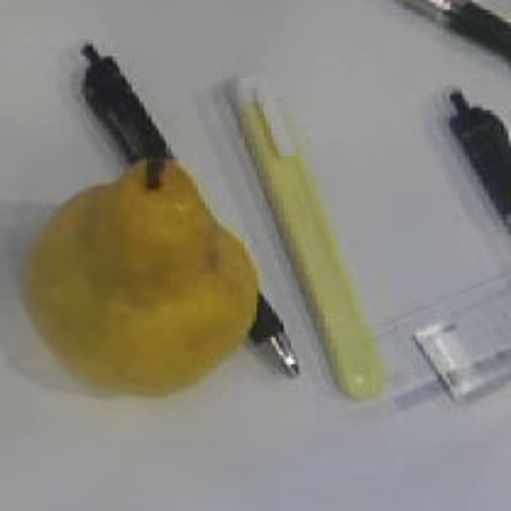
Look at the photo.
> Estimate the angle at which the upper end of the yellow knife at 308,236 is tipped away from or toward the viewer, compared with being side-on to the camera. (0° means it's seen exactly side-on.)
away by 11 degrees
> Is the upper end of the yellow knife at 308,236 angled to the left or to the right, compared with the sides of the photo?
left
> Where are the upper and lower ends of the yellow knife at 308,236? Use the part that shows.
245,78 and 373,398
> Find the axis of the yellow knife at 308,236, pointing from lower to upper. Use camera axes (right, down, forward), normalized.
x=-0.34, y=-0.92, z=0.19
